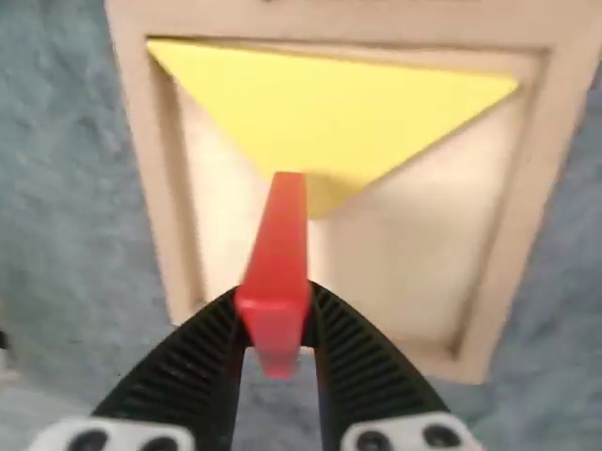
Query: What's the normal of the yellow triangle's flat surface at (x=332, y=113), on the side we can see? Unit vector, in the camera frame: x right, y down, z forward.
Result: (-0.21, 0.48, -0.85)
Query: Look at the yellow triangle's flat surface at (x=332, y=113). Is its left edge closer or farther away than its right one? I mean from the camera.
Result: Farther away
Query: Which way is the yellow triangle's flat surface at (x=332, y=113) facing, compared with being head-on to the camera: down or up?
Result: Down
